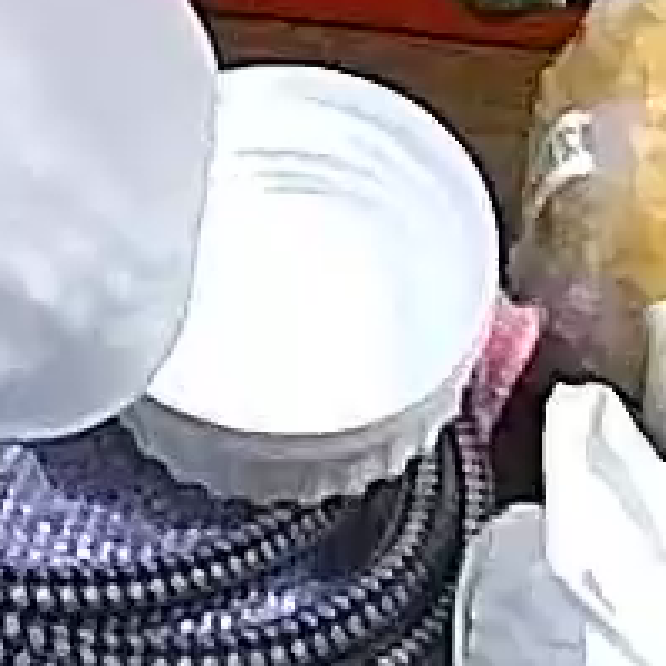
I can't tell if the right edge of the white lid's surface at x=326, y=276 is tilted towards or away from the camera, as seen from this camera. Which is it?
Away.
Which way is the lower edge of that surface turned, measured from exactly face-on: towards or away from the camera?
Towards.
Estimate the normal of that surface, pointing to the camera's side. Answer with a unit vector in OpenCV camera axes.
[0.14, -0.58, -0.81]
